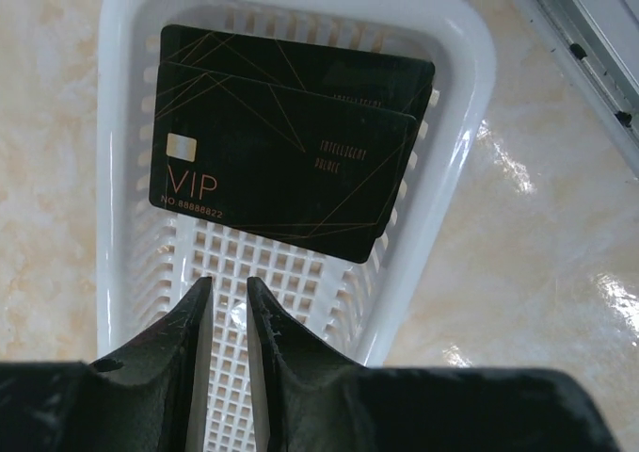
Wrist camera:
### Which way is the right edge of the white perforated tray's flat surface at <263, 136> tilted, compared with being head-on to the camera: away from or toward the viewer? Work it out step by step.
Normal (right, down, forward): [-0.07, 0.42, -0.90]
Result: toward

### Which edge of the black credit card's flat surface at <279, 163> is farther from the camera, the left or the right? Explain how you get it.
Normal (right, down, forward): [-0.08, 0.43, -0.90]
Result: left

